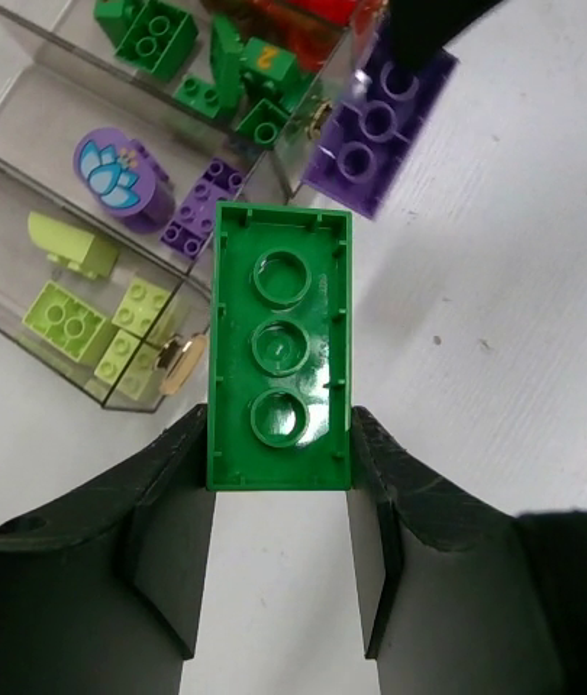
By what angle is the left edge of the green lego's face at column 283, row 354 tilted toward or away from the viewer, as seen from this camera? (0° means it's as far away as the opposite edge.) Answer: Toward by 10°
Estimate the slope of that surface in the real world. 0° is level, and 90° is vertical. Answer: 20°
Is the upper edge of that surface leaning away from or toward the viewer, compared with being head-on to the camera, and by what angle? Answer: Away by 9°
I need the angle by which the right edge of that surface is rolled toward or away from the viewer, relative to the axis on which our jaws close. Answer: Away by 12°
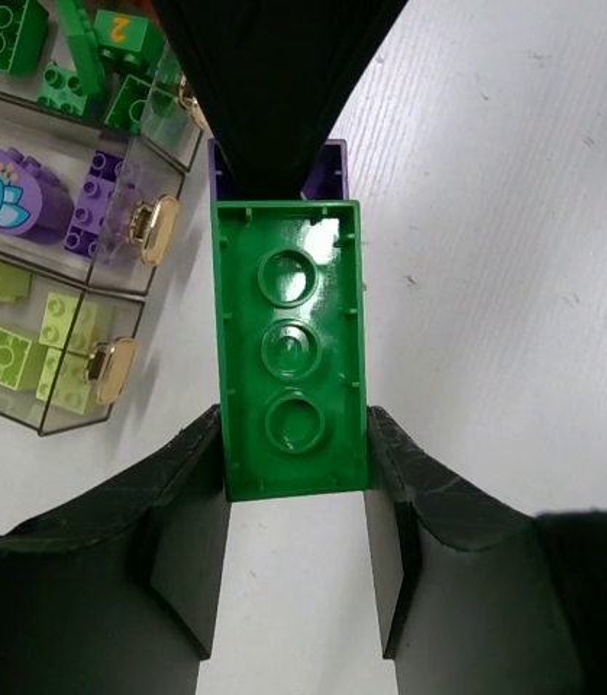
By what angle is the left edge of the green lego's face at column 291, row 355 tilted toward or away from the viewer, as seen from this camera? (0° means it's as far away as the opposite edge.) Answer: Toward by 6°
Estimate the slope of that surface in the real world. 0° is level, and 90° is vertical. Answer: 18°
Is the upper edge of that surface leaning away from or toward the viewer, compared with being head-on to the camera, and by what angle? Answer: Away by 4°
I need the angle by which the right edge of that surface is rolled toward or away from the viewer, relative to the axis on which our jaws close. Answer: Away by 9°
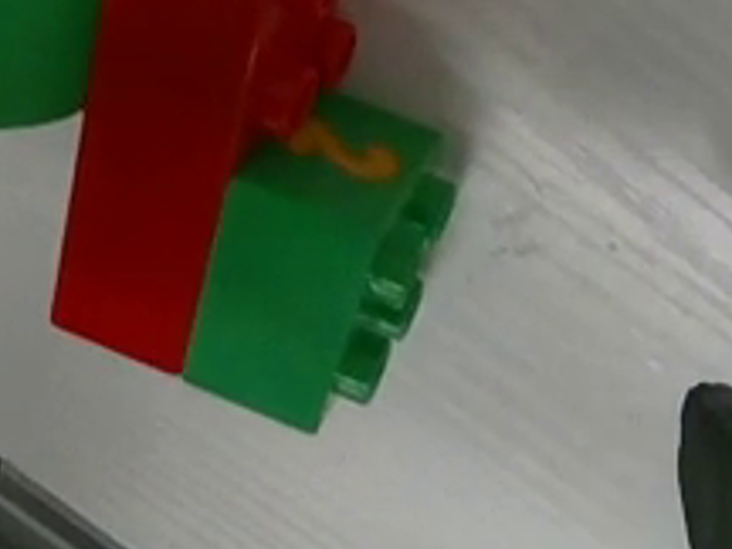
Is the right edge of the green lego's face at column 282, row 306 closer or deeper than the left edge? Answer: Closer
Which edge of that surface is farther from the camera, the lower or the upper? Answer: Lower
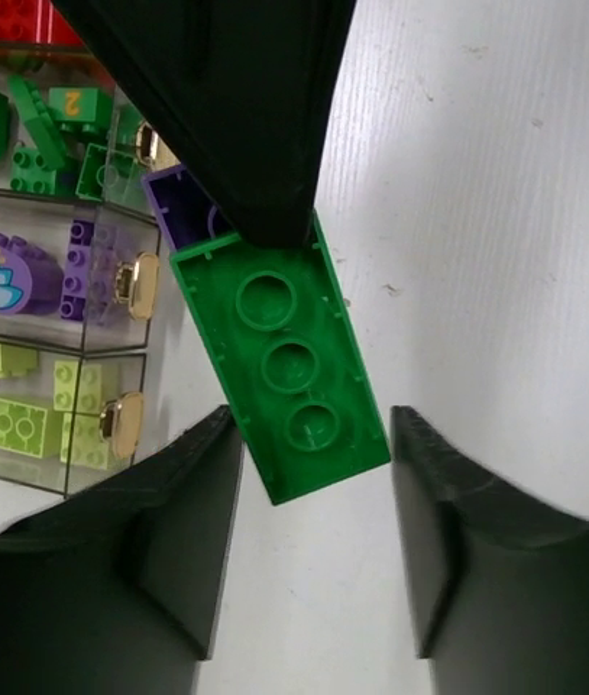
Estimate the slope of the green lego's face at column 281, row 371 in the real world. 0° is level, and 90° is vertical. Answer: 21°
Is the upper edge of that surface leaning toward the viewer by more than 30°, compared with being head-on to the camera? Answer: No
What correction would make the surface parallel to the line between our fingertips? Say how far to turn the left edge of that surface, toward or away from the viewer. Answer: Turn it away from the viewer by 8°
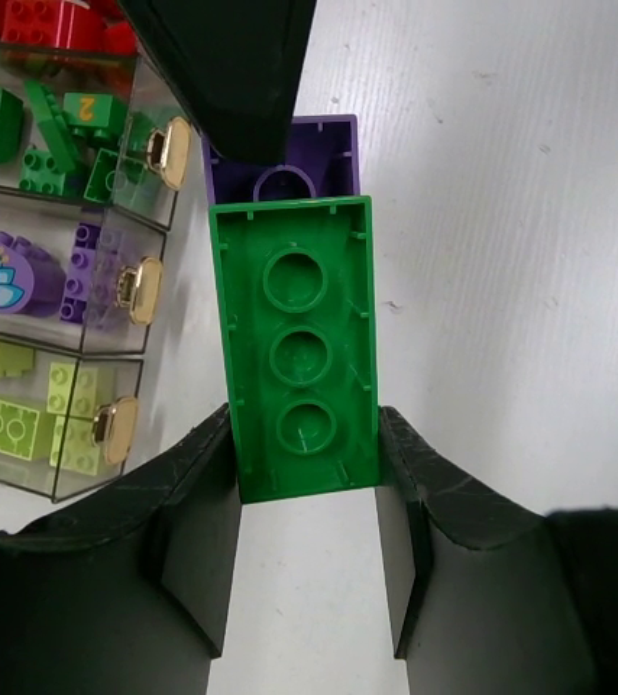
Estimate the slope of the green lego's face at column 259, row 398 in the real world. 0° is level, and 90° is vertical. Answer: 22°
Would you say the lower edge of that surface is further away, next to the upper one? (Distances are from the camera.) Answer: Yes
